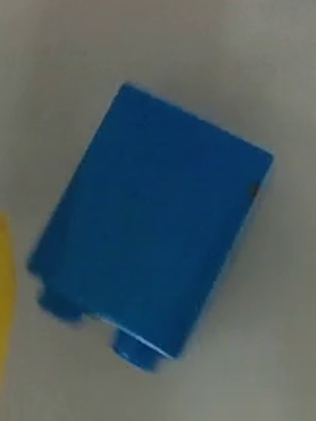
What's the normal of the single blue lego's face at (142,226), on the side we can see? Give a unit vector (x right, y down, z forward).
(-0.07, 0.02, -1.00)
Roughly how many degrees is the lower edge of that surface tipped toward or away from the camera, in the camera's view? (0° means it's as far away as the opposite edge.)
Away from the camera by 2 degrees.
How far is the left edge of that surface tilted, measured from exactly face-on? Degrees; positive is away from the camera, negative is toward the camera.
5
